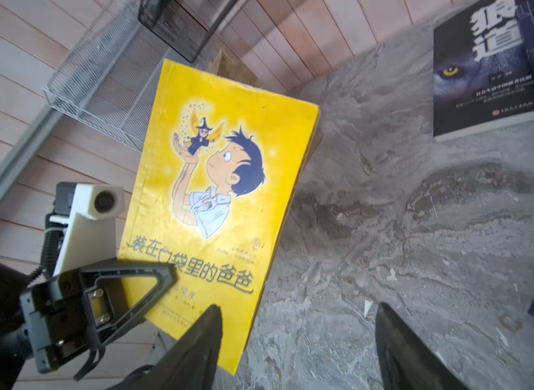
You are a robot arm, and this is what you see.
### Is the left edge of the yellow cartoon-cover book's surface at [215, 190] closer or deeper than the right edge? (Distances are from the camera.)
Deeper.

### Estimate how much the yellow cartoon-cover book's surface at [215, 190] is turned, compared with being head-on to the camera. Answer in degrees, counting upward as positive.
0

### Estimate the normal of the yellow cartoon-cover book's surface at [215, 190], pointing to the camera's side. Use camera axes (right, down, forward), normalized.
x=-0.39, y=0.02, z=-0.92

